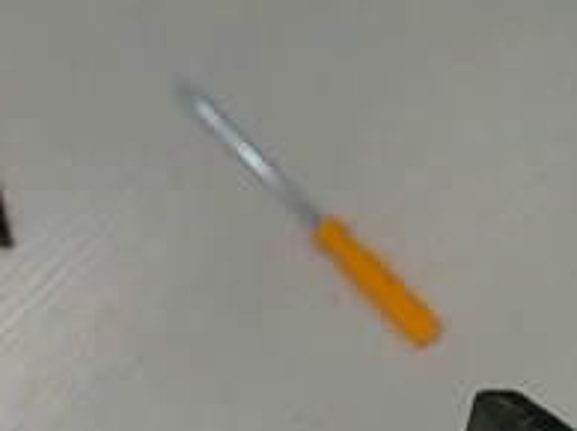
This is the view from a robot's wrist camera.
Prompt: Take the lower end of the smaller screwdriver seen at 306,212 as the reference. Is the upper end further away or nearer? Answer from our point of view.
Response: further away

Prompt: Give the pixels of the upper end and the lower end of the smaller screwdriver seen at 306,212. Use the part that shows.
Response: 179,84 and 433,339

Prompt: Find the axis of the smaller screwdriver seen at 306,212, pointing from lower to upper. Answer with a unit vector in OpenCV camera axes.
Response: x=-0.68, y=-0.68, z=0.27

